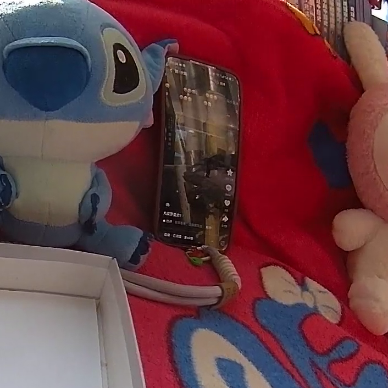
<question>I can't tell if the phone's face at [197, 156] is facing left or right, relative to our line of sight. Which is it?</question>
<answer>right</answer>
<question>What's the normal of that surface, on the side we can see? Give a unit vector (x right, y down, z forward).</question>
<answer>(0.43, 0.08, -0.90)</answer>
